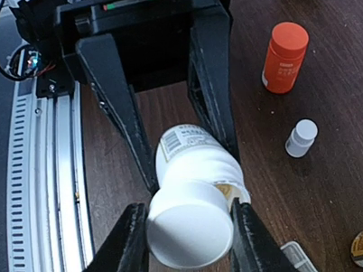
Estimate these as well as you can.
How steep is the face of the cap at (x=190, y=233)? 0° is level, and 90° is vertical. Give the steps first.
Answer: Normal (right, down, forward): (0.02, 0.27, -0.96)
Up: (-0.06, -0.42, -0.91)
Result: 40°.
